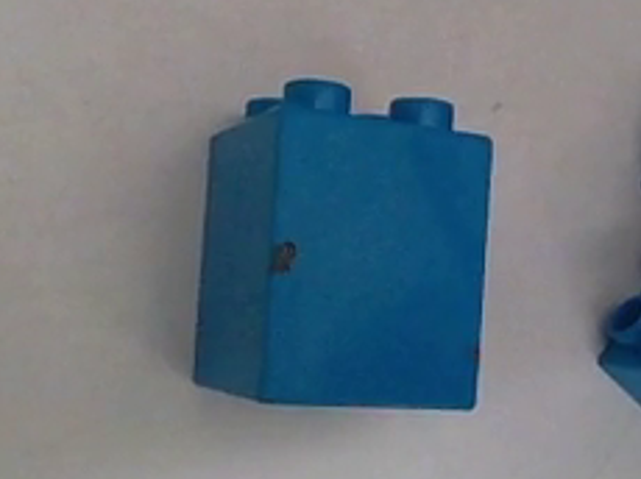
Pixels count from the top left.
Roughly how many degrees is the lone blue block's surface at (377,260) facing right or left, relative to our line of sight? 24 degrees right
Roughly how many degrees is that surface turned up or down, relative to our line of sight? 2 degrees up
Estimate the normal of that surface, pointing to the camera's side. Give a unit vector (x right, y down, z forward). x=0.36, y=-0.05, z=-0.93
